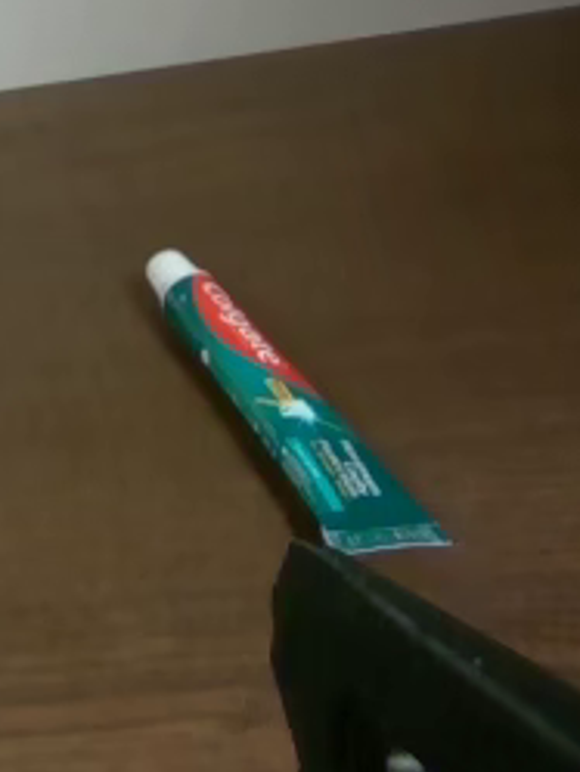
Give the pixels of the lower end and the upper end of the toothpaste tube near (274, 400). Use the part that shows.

(415, 563) and (152, 258)

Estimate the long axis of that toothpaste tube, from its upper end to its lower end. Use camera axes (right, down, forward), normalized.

[0.50, 0.63, -0.60]

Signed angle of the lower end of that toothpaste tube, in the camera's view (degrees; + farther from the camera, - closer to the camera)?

-38

